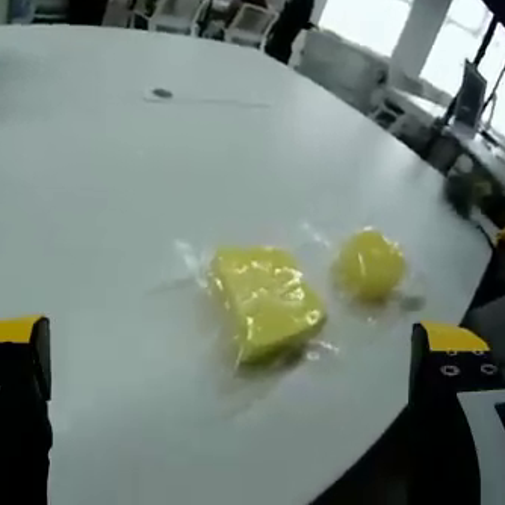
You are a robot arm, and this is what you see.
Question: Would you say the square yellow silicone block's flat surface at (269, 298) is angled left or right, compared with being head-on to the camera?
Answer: right

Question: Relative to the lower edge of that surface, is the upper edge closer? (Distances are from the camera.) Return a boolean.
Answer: false

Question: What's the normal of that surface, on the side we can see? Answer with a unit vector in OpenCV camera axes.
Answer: [0.37, -0.59, -0.72]

